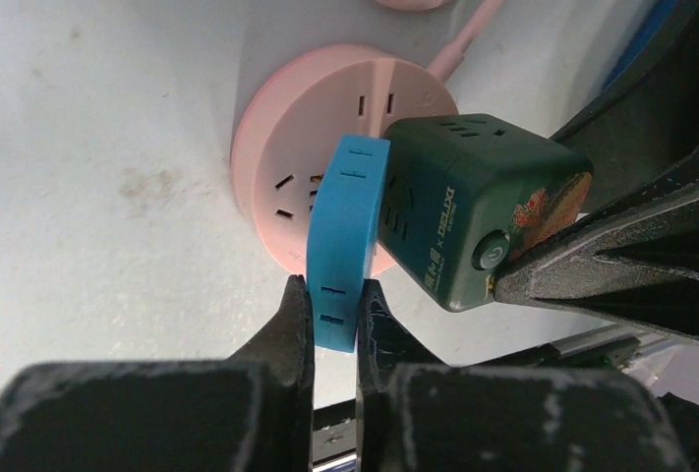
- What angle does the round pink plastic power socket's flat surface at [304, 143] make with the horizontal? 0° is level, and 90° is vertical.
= 2°.
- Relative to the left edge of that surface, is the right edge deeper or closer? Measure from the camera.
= Deeper.
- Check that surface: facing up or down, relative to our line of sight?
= Down.
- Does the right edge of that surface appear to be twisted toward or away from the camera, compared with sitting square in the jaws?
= Away.
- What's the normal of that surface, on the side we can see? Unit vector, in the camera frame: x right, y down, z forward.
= (0.46, 0.50, -0.74)
